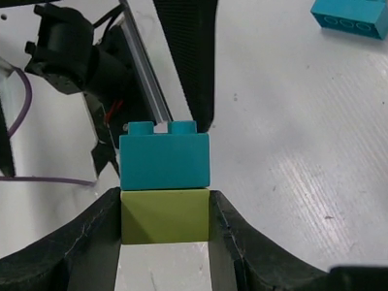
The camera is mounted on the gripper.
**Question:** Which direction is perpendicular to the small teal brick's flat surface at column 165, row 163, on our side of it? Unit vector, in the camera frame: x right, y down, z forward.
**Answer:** (0.14, 0.01, -0.99)

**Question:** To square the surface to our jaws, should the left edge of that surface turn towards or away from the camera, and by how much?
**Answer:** Turn it 7° away from the camera.

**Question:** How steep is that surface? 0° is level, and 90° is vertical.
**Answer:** 48°.

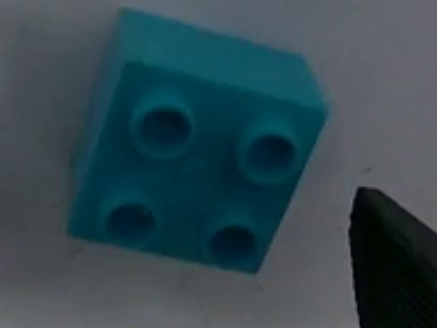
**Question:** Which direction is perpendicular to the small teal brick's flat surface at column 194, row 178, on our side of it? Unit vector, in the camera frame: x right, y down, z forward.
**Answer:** (0.08, 0.50, -0.86)

